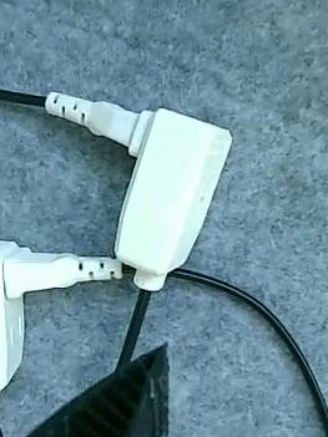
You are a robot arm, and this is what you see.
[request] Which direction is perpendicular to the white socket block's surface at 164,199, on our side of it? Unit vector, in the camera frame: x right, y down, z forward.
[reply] [-0.23, 0.12, -0.97]
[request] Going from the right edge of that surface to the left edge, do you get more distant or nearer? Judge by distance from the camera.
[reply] more distant
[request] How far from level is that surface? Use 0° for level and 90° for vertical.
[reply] 5°
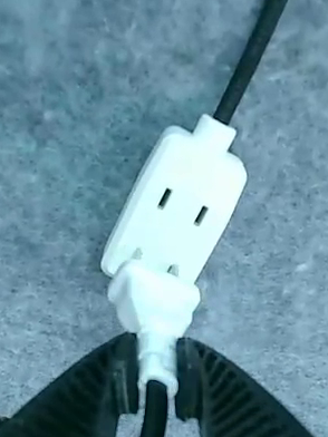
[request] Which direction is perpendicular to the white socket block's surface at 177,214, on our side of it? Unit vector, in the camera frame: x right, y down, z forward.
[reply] [-0.01, 0.32, -0.95]
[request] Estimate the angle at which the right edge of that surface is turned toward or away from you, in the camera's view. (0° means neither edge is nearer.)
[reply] 1° away from me
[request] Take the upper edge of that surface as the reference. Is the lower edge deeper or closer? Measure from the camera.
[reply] deeper
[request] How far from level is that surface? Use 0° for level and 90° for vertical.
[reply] 5°
